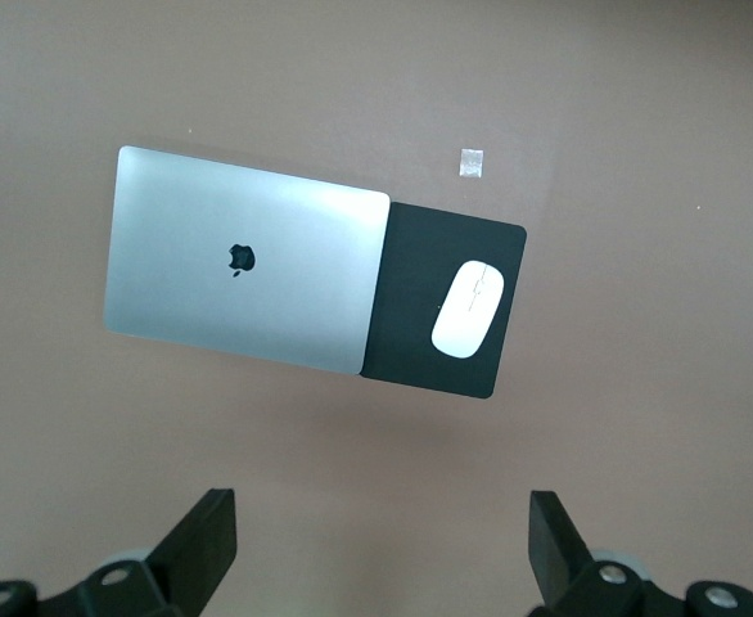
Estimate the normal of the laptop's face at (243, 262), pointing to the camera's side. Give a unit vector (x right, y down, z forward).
[-0.06, 0.17, -0.98]

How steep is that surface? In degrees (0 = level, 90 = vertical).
0°

